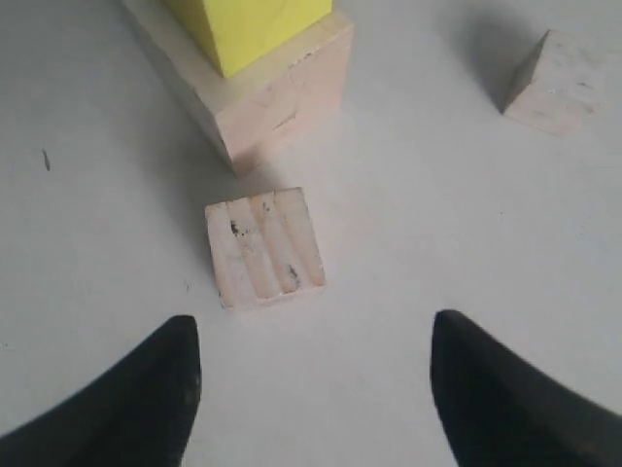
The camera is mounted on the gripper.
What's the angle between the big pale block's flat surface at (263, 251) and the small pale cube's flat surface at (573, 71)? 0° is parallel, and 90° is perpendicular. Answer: 2°.
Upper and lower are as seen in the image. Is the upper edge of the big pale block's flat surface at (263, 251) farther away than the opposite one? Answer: Yes.
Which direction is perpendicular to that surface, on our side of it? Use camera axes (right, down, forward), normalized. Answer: x=0.00, y=-0.25, z=-0.97
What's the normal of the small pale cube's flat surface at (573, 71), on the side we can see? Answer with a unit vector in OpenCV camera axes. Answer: x=0.01, y=-0.23, z=-0.97
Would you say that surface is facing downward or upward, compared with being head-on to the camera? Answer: Upward.
